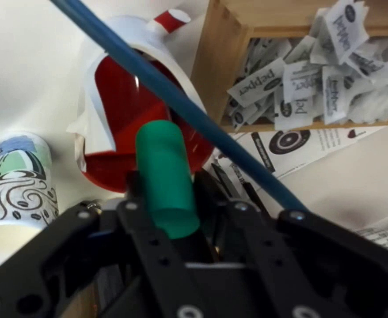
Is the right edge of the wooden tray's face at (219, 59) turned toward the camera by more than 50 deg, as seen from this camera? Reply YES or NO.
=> YES
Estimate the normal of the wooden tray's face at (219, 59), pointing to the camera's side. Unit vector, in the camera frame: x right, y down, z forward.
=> (-0.93, 0.08, -0.36)
